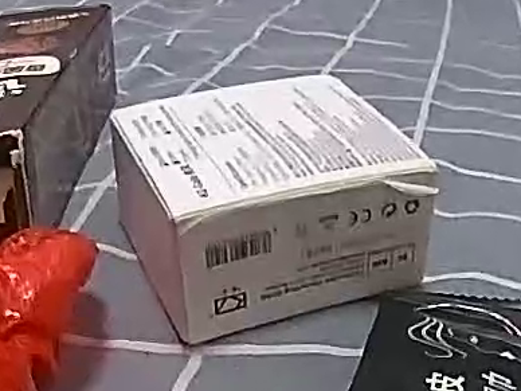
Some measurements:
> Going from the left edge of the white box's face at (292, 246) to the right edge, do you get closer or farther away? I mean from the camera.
farther away
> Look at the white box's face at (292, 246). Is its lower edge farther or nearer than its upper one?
farther
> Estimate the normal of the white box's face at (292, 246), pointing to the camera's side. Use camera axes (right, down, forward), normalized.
(0.36, 0.44, -0.82)
